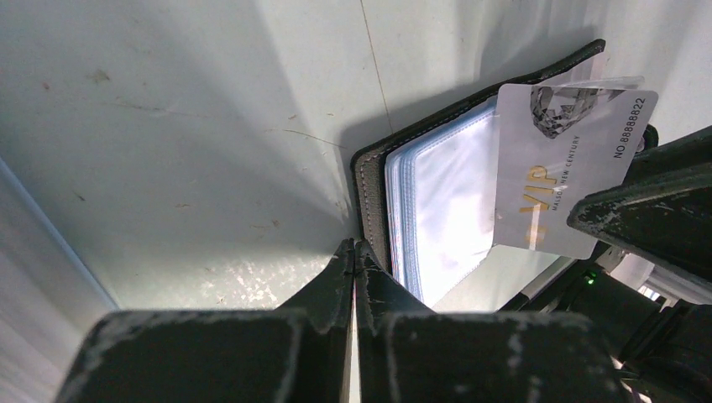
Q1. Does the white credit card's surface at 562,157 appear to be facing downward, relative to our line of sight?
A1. Yes

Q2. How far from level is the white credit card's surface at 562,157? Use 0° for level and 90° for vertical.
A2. 60 degrees

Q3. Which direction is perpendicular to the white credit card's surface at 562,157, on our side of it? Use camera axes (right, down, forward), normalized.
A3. x=-0.44, y=0.51, z=-0.74

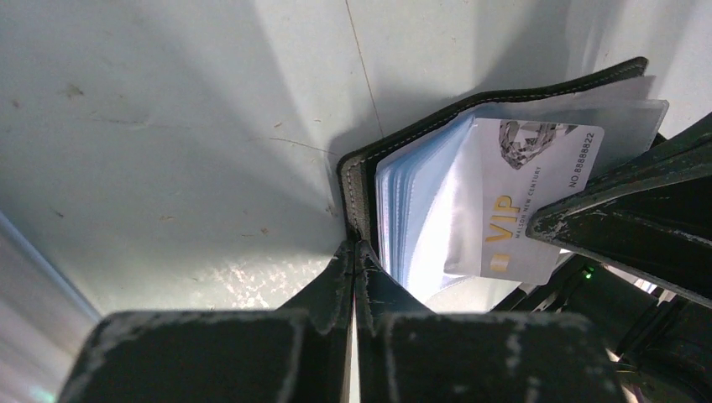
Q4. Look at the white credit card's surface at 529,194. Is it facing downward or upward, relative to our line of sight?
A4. Down

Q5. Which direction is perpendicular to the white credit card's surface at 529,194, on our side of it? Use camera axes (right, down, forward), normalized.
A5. x=-0.19, y=0.54, z=-0.82

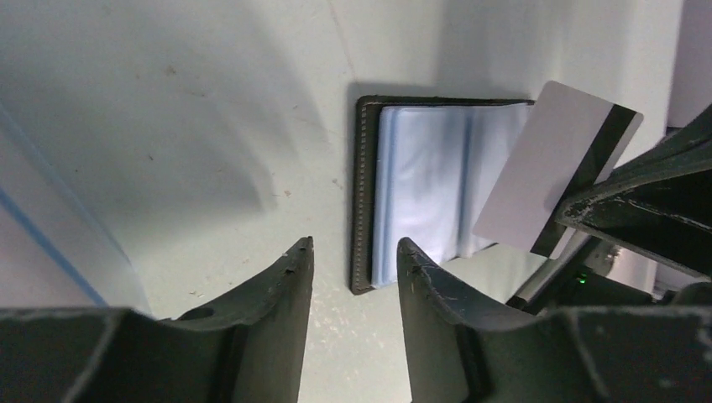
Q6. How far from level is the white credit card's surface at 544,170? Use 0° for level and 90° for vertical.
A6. 39 degrees

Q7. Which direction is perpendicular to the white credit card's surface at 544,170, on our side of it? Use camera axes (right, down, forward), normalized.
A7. x=-0.06, y=0.33, z=-0.94

